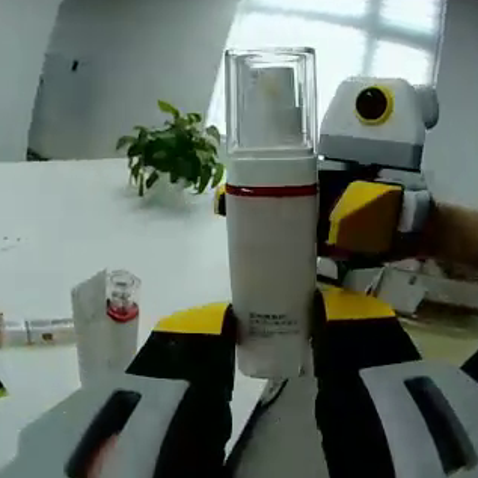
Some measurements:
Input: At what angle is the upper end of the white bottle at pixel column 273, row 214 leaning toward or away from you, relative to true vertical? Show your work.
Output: Ends: upper column 267, row 49; lower column 277, row 377
Axis, lower to upper (right, down, forward): x=-0.05, y=-0.96, z=-0.29
Up: x=0.22, y=-0.91, z=-0.36
Result: away by 2°
